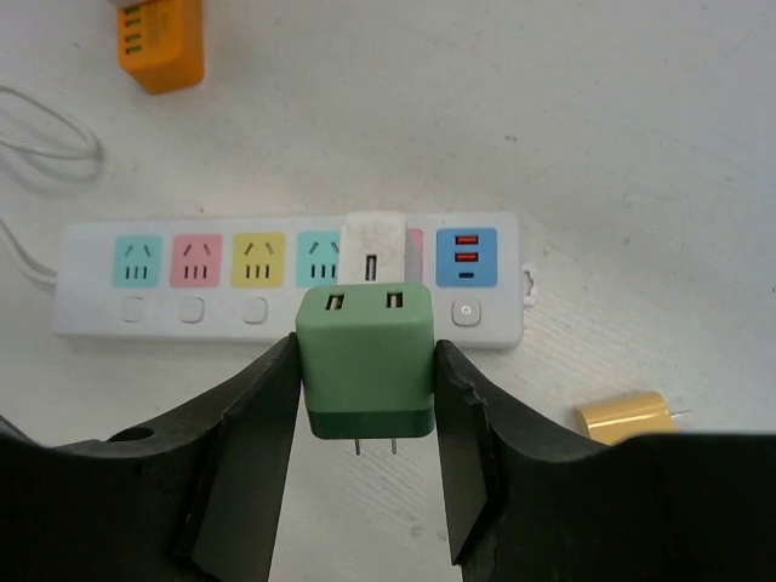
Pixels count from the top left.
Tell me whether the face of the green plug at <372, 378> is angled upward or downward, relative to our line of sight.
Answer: downward
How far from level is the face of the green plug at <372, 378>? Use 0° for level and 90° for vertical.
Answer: 35°
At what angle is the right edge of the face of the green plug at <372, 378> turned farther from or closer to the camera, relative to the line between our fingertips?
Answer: closer to the camera by 1°
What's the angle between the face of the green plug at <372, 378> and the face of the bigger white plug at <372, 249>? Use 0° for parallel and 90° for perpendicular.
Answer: 36°
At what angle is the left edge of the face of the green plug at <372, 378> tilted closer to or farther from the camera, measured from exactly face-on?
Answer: farther from the camera by 3°
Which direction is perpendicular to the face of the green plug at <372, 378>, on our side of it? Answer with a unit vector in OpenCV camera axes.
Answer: (-0.02, 0.41, -0.91)
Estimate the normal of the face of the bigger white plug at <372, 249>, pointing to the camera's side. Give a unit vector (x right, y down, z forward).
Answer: (-0.18, -0.17, -0.97)
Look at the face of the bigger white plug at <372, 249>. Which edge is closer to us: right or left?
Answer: the right edge
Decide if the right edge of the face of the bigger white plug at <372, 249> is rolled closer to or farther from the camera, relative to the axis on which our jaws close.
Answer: closer to the camera
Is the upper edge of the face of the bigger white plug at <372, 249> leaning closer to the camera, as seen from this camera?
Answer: no
